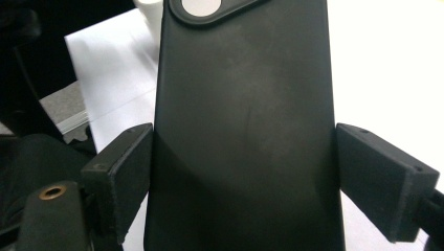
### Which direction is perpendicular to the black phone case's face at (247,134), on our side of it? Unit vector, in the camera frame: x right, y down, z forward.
(-0.02, -0.14, -0.99)

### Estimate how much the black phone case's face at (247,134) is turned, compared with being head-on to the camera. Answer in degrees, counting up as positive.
6

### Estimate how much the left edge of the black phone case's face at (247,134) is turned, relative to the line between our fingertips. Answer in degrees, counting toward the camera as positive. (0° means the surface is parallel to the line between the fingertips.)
-1

